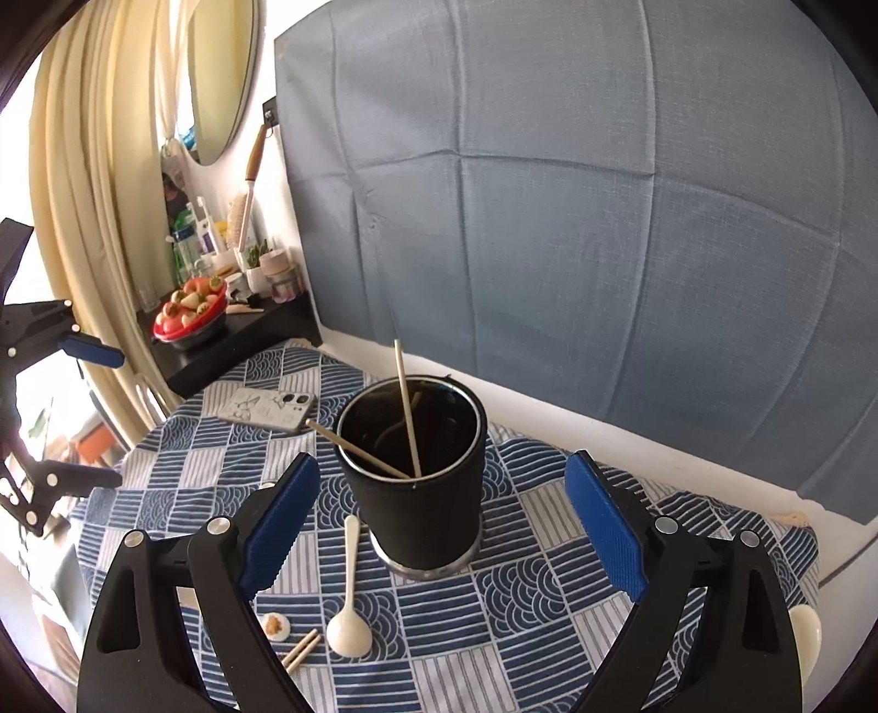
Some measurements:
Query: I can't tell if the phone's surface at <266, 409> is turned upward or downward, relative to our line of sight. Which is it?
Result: Upward
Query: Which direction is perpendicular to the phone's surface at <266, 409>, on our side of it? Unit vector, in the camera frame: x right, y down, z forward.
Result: (-0.06, -0.81, -0.58)
